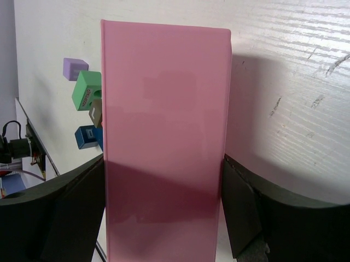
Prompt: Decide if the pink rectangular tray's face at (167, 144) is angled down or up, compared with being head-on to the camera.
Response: down

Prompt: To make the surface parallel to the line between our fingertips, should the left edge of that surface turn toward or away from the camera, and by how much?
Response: turn it 3° away from the camera

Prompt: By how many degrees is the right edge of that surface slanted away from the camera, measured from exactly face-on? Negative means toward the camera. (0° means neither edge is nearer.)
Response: 1

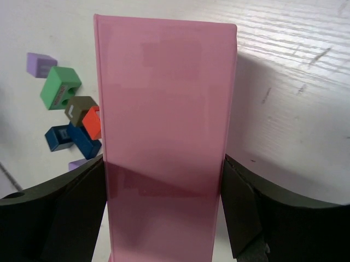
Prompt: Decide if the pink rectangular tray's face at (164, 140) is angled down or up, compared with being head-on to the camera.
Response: down

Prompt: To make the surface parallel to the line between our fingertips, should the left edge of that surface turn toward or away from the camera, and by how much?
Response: 0°

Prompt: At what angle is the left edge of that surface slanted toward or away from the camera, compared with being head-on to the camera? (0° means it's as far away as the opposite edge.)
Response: 3° away

